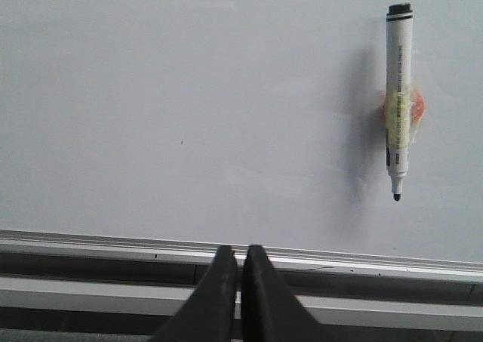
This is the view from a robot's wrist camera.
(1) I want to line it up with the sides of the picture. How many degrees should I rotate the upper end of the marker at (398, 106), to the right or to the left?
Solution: Turn it to the left by 1°
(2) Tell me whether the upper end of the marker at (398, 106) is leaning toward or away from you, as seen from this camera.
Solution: Toward me
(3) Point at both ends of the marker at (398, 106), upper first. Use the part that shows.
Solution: (400, 3) and (397, 200)
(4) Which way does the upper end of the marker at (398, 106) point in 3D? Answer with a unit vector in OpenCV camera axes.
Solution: x=-0.13, y=-0.93, z=-0.35
